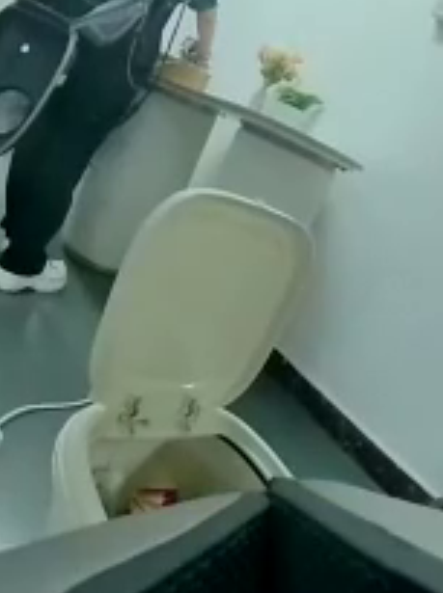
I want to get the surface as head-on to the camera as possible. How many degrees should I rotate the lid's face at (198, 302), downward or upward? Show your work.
Normal (right, down, forward): [0.38, 0.49, -0.79]
Result: Turn it up by 32 degrees.
